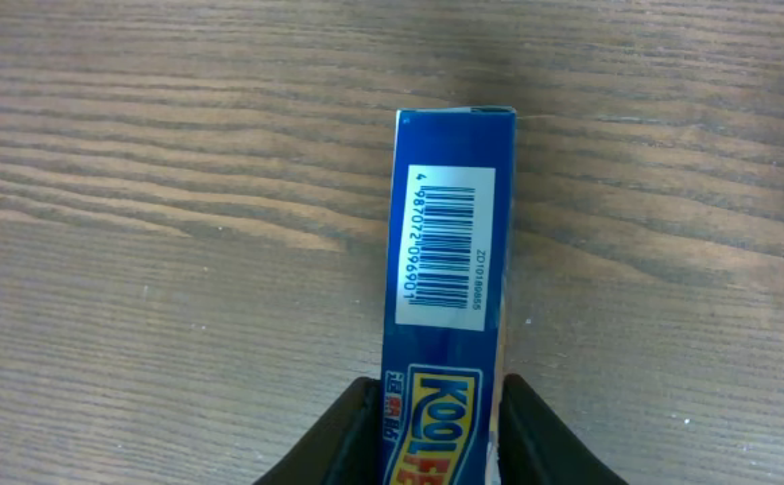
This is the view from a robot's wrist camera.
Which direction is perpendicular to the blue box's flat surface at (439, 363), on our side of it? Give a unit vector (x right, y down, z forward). x=-0.23, y=-0.17, z=-0.96
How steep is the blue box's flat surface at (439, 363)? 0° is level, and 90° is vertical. 3 deg.
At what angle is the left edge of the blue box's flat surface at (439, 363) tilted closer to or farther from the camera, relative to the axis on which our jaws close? 9 deg farther from the camera.
